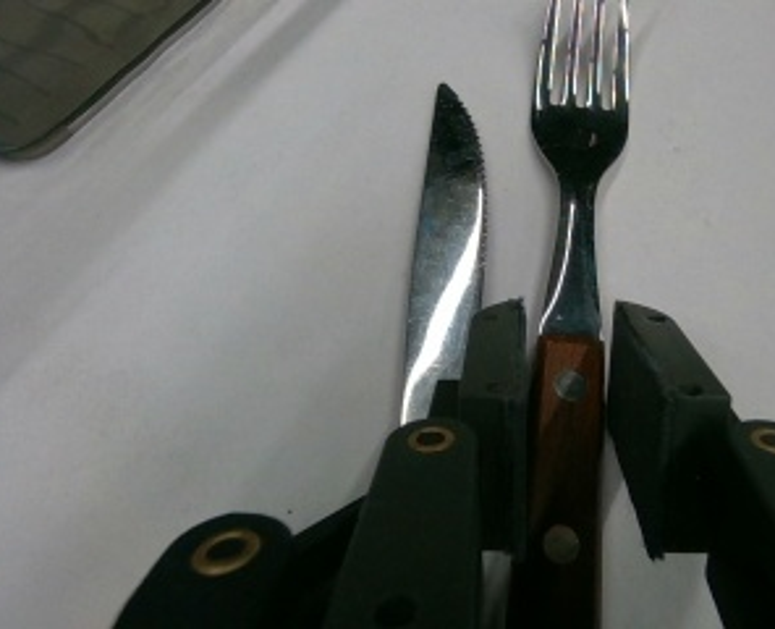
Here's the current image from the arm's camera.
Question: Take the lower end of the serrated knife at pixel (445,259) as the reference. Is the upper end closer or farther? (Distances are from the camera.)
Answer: Farther

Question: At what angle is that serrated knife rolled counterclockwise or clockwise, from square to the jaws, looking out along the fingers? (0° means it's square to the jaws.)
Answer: Clockwise by 3 degrees

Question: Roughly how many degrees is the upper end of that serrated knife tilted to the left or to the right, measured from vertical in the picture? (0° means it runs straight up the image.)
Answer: To the right by 6 degrees

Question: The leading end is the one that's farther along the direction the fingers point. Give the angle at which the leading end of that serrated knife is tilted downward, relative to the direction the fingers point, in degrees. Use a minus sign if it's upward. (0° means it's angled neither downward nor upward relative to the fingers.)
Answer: -49

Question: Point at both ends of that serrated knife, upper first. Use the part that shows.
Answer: (464,88) and (428,422)

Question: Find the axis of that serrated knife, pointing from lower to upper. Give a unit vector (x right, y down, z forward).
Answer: (0.13, -0.92, 0.37)

